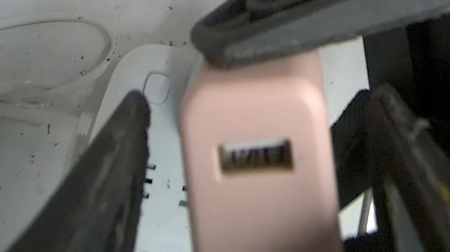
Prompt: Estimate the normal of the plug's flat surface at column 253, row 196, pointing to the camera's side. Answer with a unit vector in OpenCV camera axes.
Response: (-0.16, 0.45, -0.88)

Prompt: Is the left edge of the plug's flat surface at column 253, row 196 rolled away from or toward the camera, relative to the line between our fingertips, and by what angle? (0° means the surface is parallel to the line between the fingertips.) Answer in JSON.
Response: {"direction": "away", "degrees": 6}

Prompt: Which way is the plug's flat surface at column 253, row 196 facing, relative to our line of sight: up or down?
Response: Down

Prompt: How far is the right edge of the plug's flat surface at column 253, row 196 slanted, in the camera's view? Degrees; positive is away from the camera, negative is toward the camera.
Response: -7

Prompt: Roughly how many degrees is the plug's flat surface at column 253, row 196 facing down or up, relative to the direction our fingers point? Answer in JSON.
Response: {"direction": "up", "degrees": 29}

